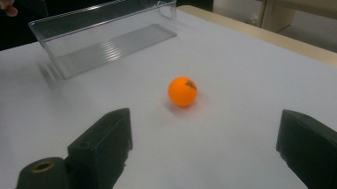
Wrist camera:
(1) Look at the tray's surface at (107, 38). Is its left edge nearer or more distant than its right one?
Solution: nearer
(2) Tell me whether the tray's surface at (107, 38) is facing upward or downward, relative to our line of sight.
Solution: down
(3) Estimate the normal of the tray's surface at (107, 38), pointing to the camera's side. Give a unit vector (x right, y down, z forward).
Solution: [0.59, 0.58, -0.56]
